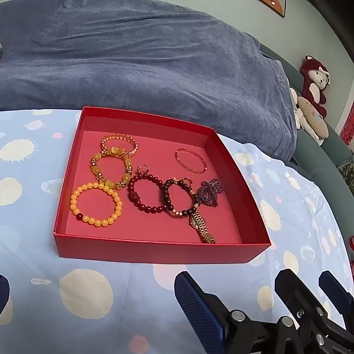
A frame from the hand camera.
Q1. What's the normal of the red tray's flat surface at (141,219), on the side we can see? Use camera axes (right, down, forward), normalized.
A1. (0.36, -0.70, -0.62)

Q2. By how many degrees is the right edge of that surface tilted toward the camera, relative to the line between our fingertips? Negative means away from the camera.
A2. -2

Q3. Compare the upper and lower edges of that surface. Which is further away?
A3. Upper

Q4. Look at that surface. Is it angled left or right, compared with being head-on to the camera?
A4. Right

